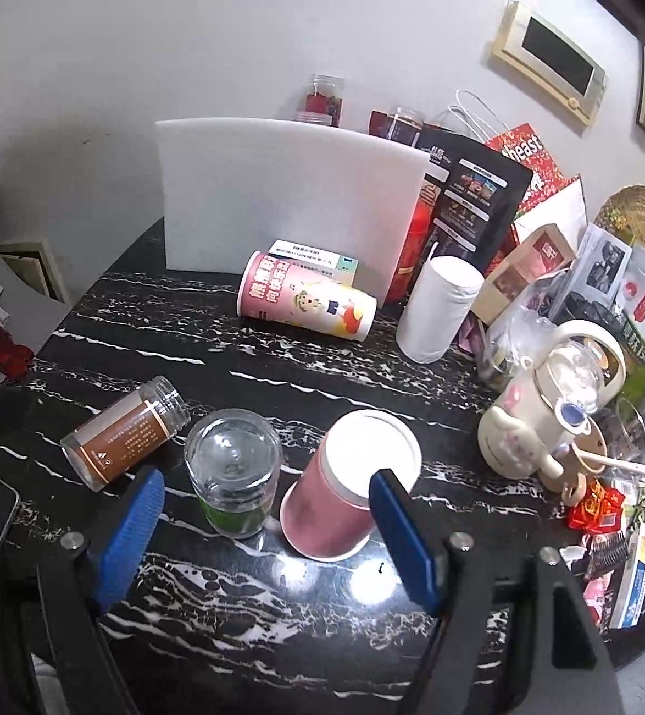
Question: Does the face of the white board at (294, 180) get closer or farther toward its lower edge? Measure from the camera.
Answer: farther

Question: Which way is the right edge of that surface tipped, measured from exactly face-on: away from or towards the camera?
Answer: towards

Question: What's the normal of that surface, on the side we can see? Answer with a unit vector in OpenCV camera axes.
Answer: [-0.21, 0.75, -0.63]

